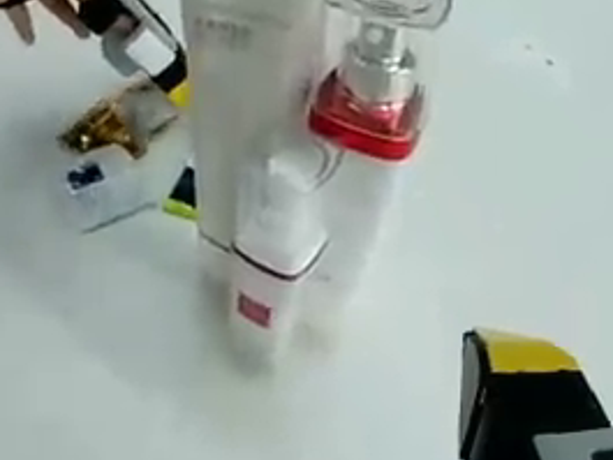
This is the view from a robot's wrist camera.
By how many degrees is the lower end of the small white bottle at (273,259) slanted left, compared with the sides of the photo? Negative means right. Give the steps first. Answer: Ends: lower (254,364); upper (288,153)
Result: 9
